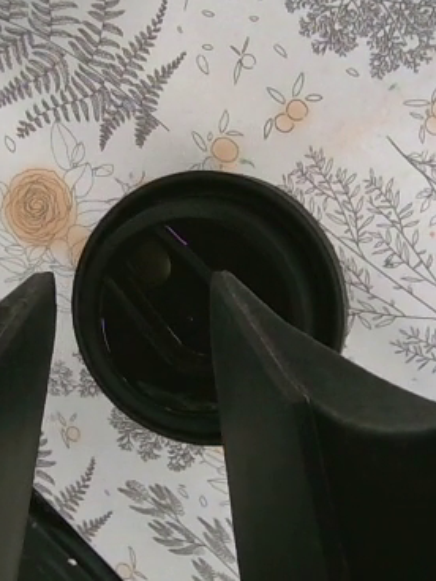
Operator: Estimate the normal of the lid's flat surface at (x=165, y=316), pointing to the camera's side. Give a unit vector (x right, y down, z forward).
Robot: [-0.14, 0.23, -0.96]
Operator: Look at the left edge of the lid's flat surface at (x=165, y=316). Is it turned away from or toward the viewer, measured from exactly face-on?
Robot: away from the viewer
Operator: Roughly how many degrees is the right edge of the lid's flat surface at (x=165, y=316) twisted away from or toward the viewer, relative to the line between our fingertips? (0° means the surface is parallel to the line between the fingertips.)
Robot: toward the viewer by 15 degrees
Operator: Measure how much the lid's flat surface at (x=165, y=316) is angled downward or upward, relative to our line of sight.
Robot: downward by 16 degrees
